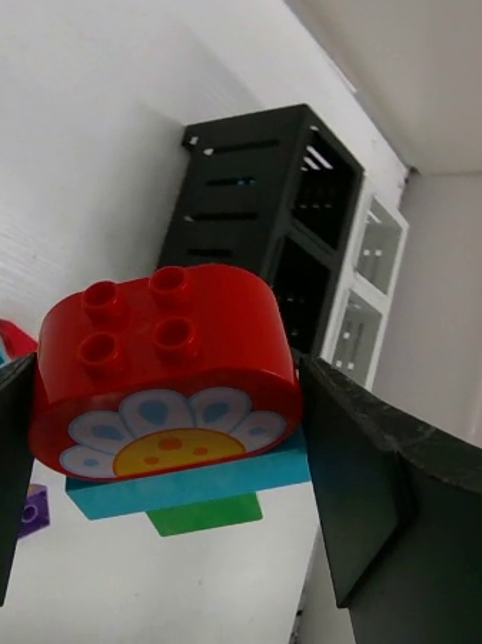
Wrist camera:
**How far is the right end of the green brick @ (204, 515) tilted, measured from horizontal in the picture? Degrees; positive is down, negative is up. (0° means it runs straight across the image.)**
-11

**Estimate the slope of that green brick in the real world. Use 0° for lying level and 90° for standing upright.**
48 degrees.

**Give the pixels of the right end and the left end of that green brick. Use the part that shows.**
(260, 505) and (149, 526)

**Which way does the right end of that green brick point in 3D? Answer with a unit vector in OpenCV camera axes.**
(0.97, -0.22, -0.03)

